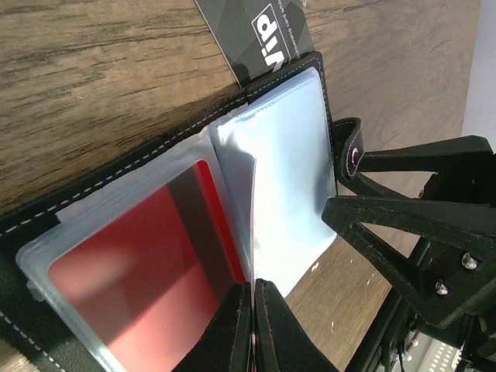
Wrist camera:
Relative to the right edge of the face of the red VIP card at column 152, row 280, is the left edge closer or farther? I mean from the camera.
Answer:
closer
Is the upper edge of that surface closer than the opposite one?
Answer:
yes
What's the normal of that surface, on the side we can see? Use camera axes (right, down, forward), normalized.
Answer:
(0.76, 0.17, -0.62)
